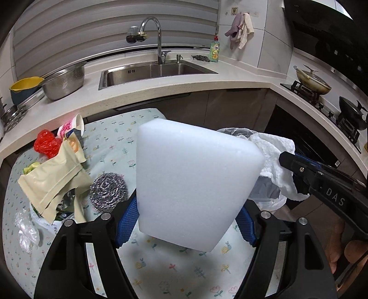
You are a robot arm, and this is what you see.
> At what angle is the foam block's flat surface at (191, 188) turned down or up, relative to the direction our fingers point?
7° down.
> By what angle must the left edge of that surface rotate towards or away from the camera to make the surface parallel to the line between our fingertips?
Turn it 12° towards the camera.
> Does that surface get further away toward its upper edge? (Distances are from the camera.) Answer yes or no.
No.
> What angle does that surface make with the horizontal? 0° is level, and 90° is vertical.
69°.
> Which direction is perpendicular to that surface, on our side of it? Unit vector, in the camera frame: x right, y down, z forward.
[-0.21, 0.37, -0.90]
